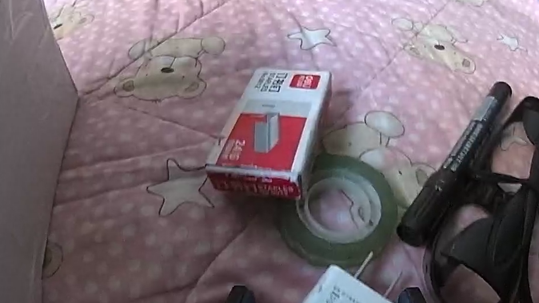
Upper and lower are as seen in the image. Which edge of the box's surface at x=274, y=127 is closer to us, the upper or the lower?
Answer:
Lower.
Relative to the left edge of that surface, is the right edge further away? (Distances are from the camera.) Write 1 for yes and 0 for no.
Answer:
0
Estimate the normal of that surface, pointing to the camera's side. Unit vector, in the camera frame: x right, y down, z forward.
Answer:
[-0.14, -0.70, -0.70]
